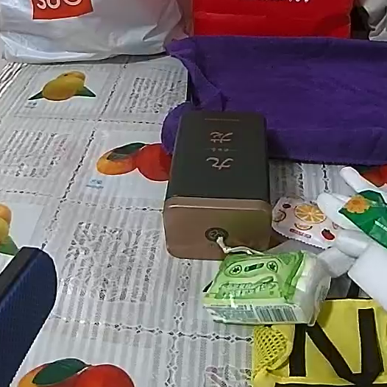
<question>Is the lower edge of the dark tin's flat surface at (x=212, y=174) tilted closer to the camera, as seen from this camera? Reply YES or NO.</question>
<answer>YES</answer>
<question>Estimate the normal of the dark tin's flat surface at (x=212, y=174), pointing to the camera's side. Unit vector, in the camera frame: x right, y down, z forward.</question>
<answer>(-0.02, -0.69, -0.72)</answer>
